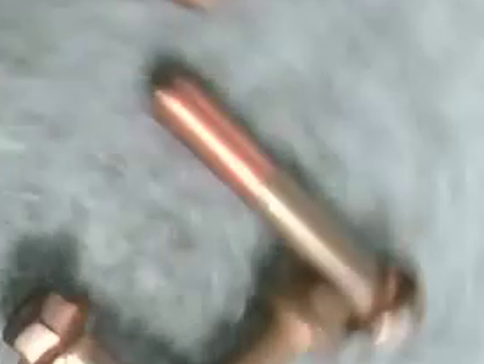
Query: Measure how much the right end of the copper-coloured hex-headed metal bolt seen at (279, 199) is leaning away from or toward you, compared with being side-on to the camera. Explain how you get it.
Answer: Ends: right (415, 329); left (153, 79)
Axis, left to right (right, down, forward): [0.63, 0.64, 0.44]
Result: 30 deg away
